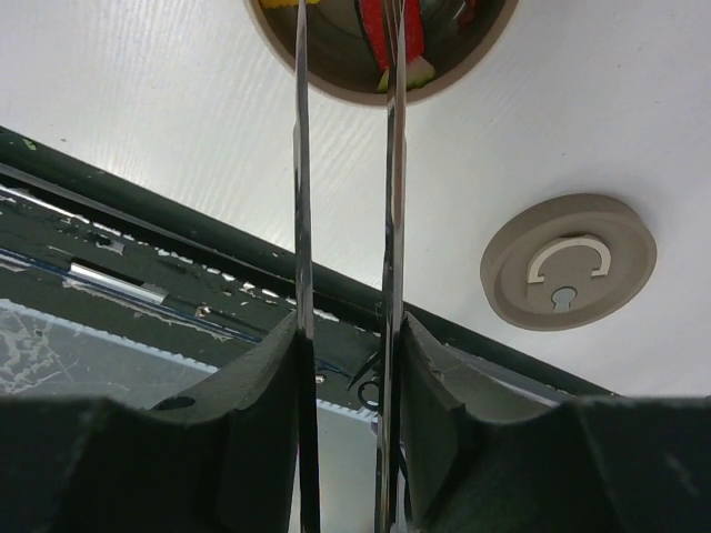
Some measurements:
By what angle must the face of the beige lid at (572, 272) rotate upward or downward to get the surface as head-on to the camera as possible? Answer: Turn it upward by 43 degrees.
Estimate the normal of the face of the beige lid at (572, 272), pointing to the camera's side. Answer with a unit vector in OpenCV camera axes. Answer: x=-0.03, y=0.63, z=-0.77
